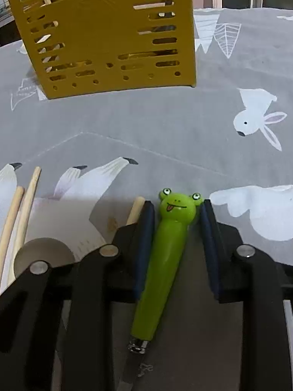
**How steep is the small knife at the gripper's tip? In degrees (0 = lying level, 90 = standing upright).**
8°

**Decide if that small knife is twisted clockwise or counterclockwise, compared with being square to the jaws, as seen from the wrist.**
clockwise

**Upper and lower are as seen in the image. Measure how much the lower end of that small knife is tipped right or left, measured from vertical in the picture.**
left by 16°

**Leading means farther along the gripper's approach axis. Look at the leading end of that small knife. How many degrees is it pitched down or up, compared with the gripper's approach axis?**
up by 45°

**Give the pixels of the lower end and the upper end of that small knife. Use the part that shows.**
(136, 355) and (183, 189)

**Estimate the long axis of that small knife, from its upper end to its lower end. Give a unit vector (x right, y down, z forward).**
(-0.30, 0.92, -0.27)

